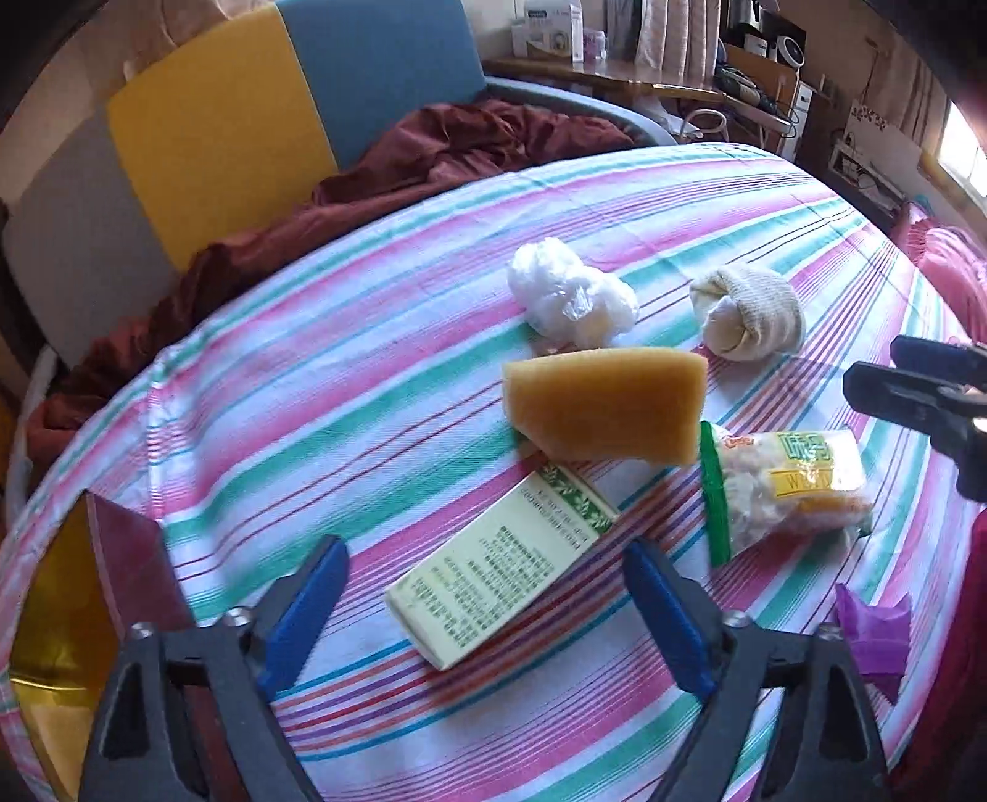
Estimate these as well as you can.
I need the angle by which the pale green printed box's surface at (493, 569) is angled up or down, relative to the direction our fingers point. 43° up.
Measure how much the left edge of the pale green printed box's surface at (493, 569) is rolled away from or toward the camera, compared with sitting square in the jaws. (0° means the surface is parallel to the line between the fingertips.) 2° away.
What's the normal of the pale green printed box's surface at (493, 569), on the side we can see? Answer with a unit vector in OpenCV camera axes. x=-0.01, y=-0.54, z=-0.84
